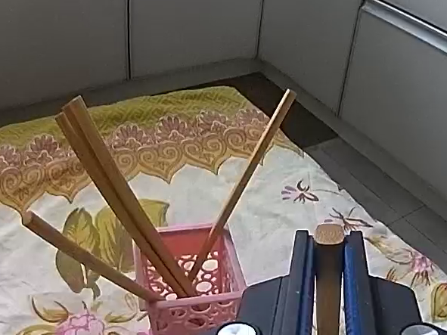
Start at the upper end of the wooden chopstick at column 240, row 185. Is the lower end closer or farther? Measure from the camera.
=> Farther
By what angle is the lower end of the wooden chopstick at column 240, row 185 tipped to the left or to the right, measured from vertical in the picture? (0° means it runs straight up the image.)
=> Left by 29 deg
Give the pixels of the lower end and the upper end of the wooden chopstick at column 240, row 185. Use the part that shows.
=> column 189, row 279 and column 293, row 91
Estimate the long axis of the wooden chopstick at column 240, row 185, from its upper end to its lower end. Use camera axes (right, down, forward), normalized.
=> [-0.47, 0.86, 0.20]
